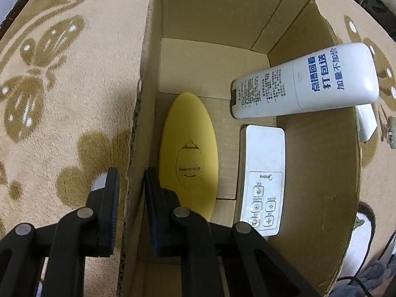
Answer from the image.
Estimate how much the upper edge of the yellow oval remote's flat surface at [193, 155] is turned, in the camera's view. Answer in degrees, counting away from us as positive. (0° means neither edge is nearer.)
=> 6
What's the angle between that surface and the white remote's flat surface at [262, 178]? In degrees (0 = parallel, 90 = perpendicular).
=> 1 degree
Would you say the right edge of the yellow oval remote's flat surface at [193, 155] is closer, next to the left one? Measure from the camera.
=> no
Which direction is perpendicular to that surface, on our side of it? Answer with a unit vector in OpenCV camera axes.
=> [0.17, -0.14, -0.98]
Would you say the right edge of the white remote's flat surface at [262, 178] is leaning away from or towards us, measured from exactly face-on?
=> away from us
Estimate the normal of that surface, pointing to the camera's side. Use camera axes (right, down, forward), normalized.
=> [0.16, -0.16, -0.98]
